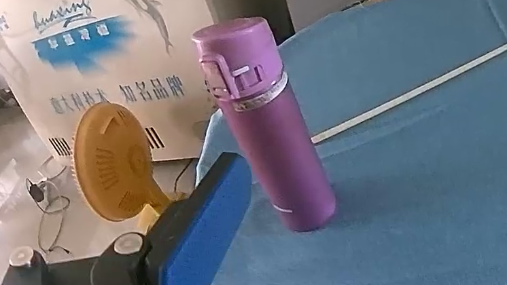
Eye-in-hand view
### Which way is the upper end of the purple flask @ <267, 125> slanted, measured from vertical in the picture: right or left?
left

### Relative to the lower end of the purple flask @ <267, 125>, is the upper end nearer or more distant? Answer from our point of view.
nearer

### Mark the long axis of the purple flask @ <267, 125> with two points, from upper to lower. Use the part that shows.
<228, 18> and <314, 229>

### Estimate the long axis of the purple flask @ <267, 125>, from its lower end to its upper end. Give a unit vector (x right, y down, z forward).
(-0.32, -0.71, -0.63)

